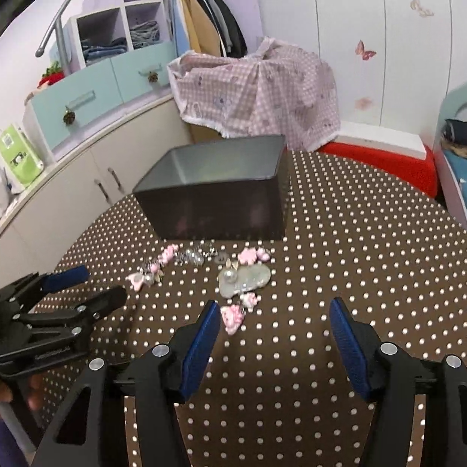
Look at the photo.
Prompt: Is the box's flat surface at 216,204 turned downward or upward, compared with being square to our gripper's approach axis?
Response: Down

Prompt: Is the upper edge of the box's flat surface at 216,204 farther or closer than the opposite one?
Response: Closer

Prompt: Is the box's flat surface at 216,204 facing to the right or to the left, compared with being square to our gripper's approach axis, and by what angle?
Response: Left by 9°

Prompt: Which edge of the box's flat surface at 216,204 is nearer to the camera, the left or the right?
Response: Right

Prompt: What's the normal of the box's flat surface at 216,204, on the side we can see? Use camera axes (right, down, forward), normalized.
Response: [-0.23, 0.71, -0.66]

